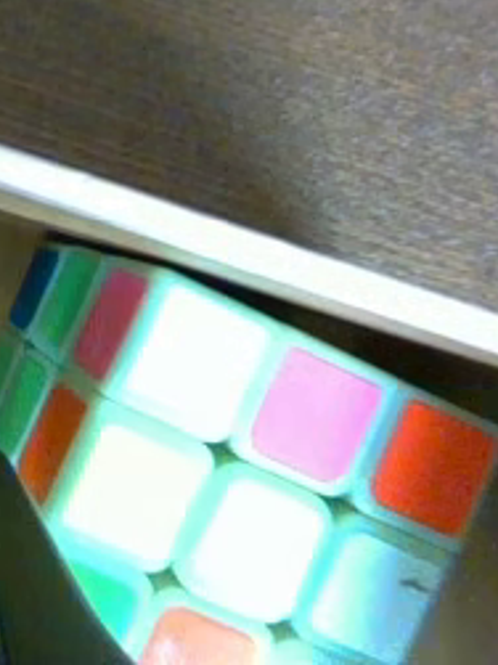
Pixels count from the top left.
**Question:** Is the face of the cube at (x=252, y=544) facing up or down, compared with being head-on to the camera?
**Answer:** Down.

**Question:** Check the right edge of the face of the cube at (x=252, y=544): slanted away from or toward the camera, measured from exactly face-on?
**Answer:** Away from the camera.

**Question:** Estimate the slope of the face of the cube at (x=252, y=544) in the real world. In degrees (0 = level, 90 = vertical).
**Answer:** 3°.

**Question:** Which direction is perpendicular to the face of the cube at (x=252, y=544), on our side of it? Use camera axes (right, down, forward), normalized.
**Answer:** [0.44, 0.23, -0.87]

